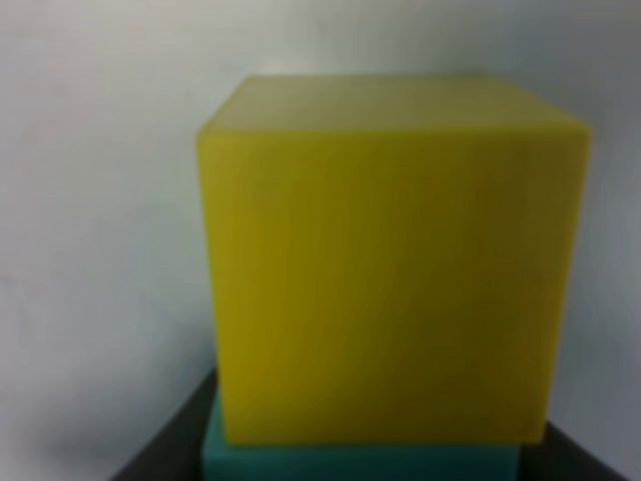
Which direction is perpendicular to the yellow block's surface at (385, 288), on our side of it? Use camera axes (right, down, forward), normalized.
[0.00, 0.40, -0.92]
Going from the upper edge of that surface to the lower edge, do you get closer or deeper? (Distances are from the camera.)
deeper
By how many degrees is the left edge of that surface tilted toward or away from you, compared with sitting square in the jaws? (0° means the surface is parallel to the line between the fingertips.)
0 degrees
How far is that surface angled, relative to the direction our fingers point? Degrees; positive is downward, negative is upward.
1
